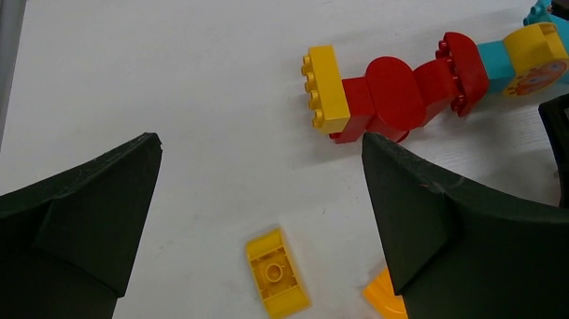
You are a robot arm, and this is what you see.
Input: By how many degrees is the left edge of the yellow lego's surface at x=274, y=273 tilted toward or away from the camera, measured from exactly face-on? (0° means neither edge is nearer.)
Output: 10° away
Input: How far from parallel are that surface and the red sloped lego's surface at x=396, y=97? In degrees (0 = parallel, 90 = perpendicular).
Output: 11°
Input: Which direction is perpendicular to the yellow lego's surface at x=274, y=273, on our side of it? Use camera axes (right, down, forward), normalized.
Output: x=-0.16, y=-0.31, z=-0.94
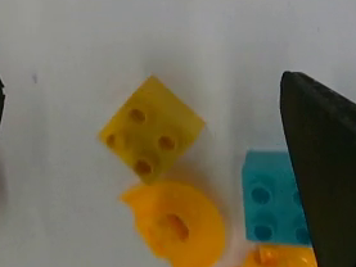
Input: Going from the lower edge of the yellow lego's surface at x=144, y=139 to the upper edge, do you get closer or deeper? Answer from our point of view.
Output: closer
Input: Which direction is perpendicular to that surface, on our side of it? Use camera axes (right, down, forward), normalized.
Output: x=-0.28, y=0.34, z=-0.90
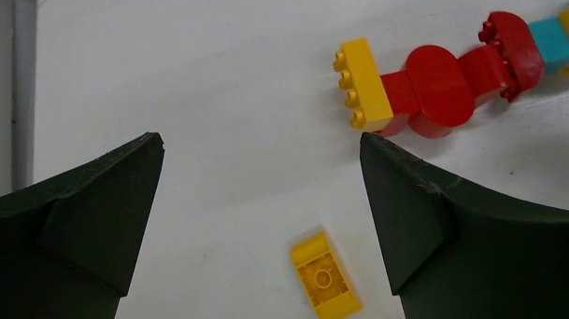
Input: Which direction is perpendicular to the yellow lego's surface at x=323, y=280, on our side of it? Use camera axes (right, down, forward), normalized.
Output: x=-0.23, y=-0.20, z=-0.95
